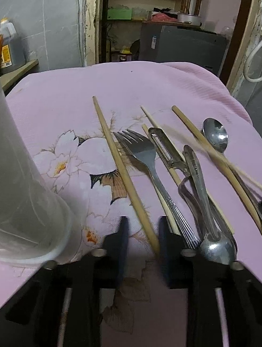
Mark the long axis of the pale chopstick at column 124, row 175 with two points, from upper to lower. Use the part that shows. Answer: column 92, row 96 and column 159, row 254
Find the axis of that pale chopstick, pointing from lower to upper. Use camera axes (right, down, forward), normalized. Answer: [-0.35, -0.78, 0.52]
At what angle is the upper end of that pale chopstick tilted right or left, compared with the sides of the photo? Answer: left by 23°
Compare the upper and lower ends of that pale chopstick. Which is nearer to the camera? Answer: lower
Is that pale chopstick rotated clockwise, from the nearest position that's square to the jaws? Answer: no
